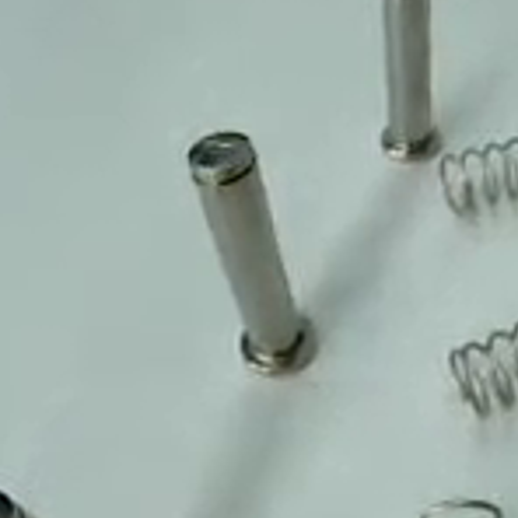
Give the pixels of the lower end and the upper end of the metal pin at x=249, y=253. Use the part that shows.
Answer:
x=287, y=373 and x=214, y=133
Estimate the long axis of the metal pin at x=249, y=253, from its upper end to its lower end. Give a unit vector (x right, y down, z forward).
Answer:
(0.20, 0.65, 0.74)
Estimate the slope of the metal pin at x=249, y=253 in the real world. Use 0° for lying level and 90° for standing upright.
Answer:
89 deg
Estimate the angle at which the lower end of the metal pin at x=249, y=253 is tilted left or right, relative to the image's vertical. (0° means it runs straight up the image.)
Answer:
17 deg right
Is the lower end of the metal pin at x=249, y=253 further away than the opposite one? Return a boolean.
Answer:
true
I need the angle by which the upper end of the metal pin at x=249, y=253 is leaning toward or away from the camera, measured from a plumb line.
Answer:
1 deg toward the camera
